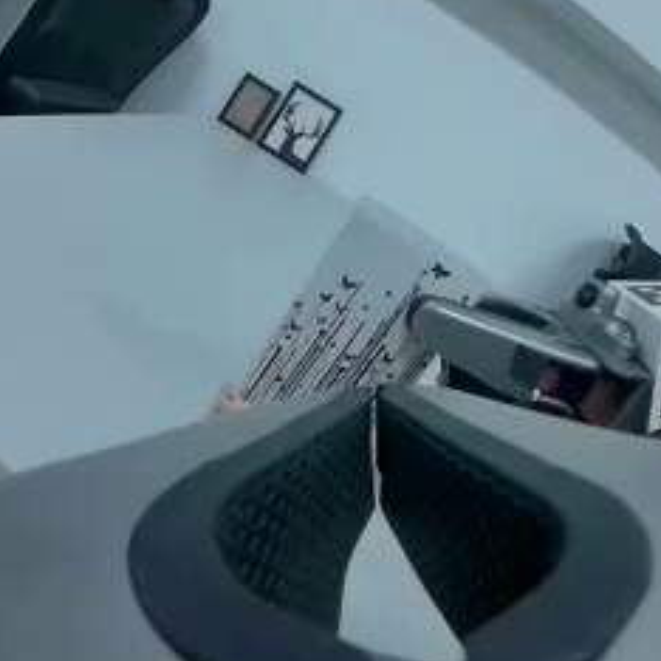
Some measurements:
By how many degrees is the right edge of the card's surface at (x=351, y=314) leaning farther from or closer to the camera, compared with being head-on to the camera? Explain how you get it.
Normal (right, down, forward): [-0.08, 0.42, -0.90]
Result: closer by 2°
